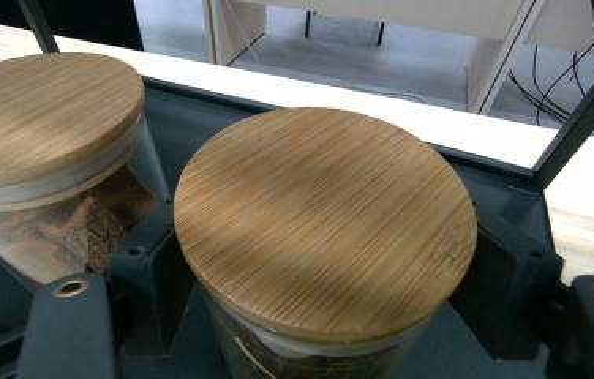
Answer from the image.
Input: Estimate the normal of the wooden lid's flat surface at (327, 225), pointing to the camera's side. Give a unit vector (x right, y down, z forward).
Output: [0.06, -0.69, -0.73]
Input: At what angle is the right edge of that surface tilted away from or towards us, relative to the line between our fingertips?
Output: away from us by 1 deg
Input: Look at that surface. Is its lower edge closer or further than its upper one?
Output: closer
